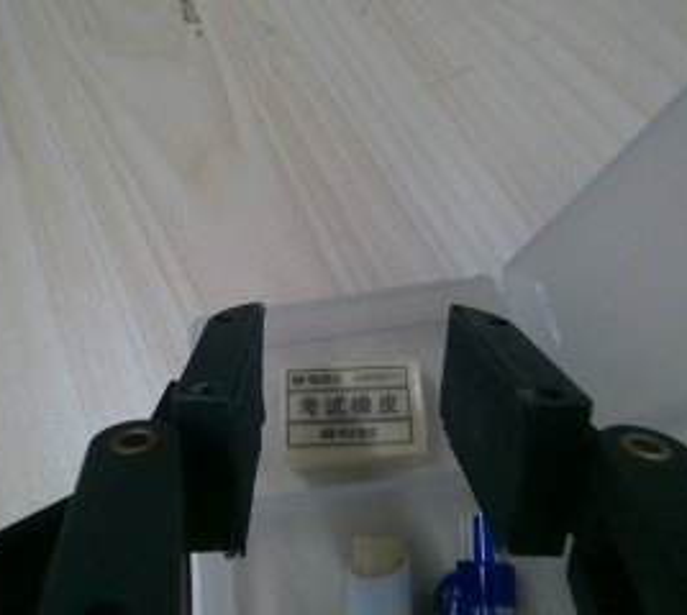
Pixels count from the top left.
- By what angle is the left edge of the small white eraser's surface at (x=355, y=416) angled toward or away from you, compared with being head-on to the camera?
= Toward me by 1°
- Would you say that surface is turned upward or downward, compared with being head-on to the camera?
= Upward
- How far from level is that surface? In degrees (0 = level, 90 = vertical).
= 2°
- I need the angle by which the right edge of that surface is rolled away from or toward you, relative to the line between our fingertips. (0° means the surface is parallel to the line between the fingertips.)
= Toward me by 5°
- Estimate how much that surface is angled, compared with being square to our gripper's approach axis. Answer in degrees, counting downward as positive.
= -41
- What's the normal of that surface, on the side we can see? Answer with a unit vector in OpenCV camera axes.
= x=-0.01, y=-0.39, z=-0.92
